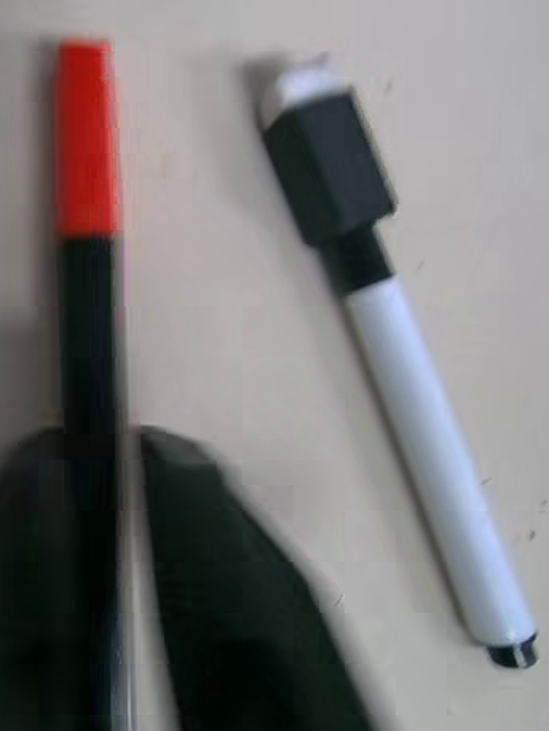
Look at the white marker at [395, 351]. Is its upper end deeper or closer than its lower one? closer
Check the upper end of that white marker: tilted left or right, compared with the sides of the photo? left
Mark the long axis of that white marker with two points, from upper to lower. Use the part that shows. [286, 69] and [515, 668]
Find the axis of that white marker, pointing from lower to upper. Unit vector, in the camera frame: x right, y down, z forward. [-0.34, -0.93, -0.15]
